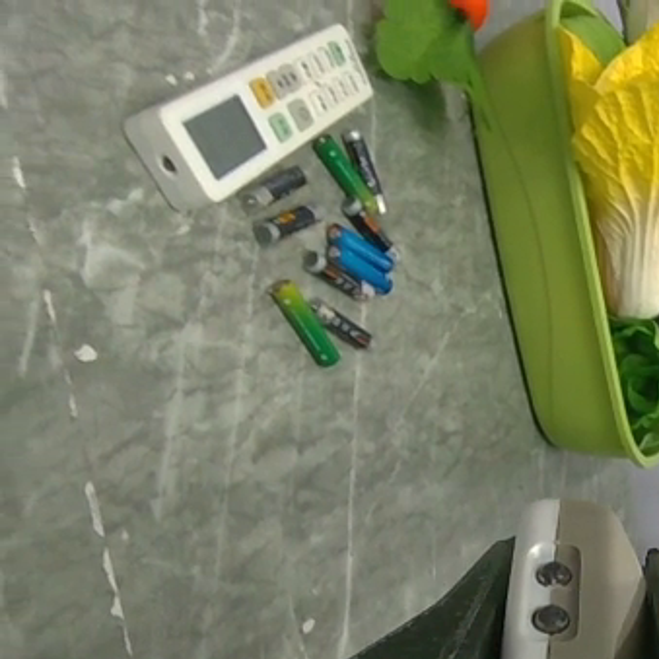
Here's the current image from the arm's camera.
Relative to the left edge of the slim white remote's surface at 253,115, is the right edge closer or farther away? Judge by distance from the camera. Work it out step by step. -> Normal (right, down, forward): (0.77, -0.18, -0.61)
Result: Farther away
